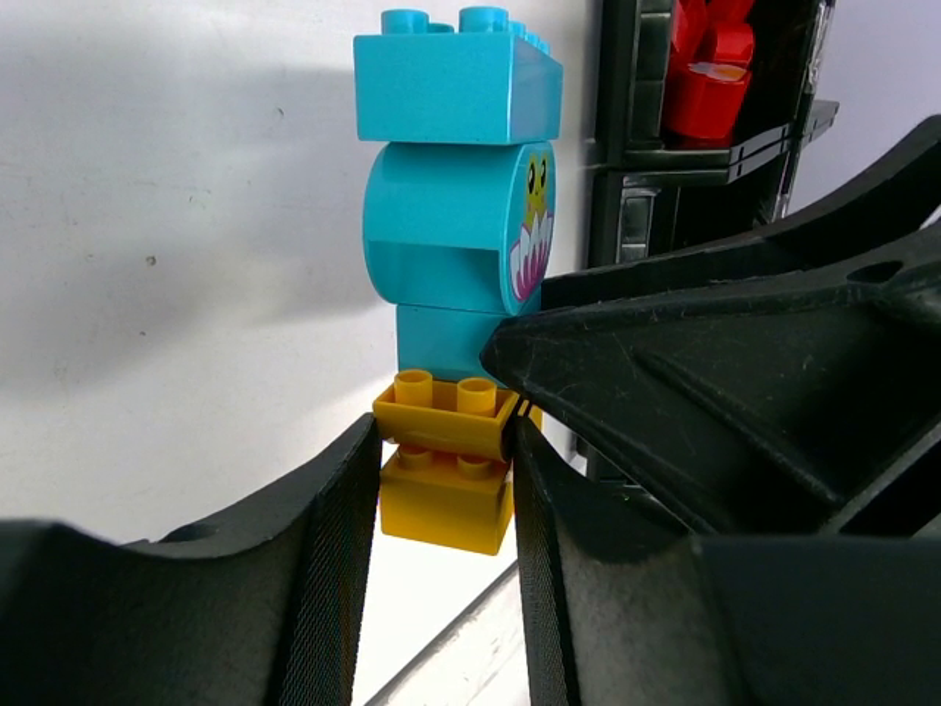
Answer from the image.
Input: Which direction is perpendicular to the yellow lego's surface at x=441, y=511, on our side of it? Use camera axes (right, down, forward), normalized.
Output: x=-0.23, y=0.40, z=-0.89
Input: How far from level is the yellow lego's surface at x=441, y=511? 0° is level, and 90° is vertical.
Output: 64 degrees
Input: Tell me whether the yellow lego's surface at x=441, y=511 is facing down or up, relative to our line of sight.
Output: down
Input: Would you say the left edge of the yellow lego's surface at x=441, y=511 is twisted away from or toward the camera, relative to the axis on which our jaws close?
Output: away
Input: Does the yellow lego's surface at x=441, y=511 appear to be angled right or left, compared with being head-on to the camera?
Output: left
